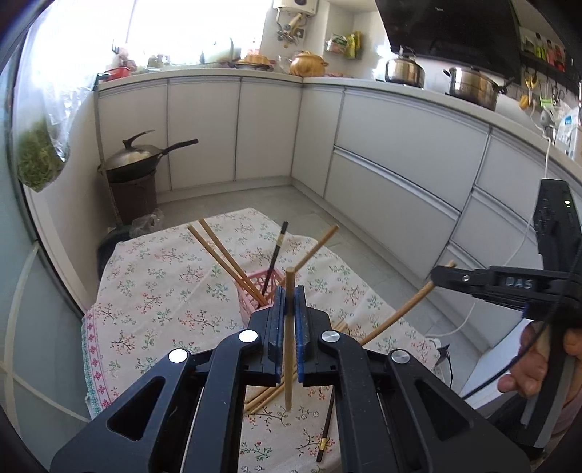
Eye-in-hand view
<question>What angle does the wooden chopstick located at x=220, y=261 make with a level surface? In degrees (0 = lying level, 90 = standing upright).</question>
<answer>40 degrees</answer>
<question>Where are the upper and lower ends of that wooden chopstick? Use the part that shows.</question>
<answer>x=188, y=224 and x=255, y=296</answer>
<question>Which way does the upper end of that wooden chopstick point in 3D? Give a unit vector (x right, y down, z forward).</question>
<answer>(-0.64, -0.74, -0.22)</answer>
